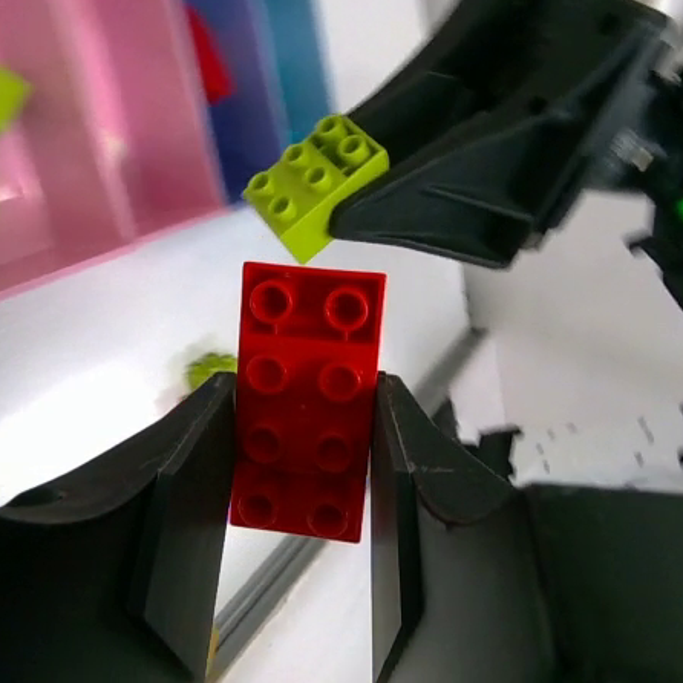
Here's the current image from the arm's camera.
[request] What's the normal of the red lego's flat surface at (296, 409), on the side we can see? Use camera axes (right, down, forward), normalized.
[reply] (-0.06, 0.13, -0.99)
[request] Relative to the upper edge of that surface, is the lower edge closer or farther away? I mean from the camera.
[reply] Farther away.
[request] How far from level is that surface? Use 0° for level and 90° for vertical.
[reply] 60 degrees.
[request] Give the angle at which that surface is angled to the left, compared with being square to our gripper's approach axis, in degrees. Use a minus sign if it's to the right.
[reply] 7
